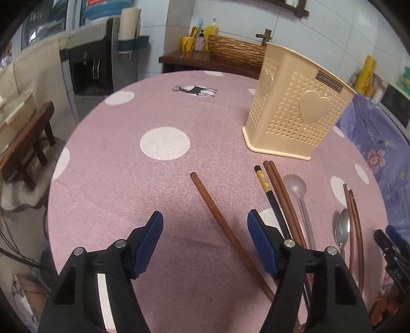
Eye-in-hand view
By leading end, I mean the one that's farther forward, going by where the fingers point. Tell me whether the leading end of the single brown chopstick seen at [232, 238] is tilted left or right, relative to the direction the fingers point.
left
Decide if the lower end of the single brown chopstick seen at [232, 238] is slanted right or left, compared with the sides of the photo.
right
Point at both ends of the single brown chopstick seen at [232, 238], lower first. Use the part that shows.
[273, 300] and [191, 172]
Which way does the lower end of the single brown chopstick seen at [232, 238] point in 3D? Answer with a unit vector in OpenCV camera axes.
x=0.49, y=0.72, z=-0.49
